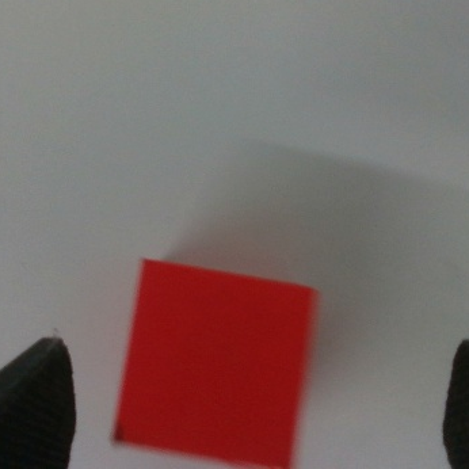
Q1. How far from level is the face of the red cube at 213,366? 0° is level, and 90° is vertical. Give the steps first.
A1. Normal (right, down, forward): x=0.05, y=-0.15, z=-0.99
Up: x=0.04, y=-0.09, z=-1.00
Result: 4 deg.

